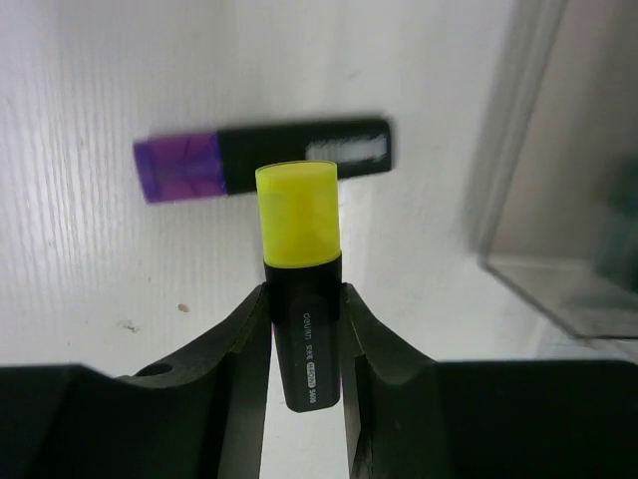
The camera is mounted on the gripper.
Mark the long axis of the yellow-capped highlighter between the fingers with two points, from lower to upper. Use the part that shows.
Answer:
(311, 411) and (296, 161)
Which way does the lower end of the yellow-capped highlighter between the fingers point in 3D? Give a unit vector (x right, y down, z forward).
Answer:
(0.04, 0.92, 0.39)
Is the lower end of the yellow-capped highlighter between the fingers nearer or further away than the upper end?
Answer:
further away
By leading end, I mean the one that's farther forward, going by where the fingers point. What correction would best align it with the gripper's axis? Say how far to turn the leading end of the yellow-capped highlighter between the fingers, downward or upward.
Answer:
turn it downward by 64 degrees
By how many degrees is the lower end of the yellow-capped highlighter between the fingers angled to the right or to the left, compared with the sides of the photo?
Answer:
to the right by 4 degrees
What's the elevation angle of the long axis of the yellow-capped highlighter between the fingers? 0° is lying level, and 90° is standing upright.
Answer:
2 degrees
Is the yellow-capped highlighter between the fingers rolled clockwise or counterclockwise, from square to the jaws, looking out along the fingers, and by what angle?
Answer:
counterclockwise by 1 degree
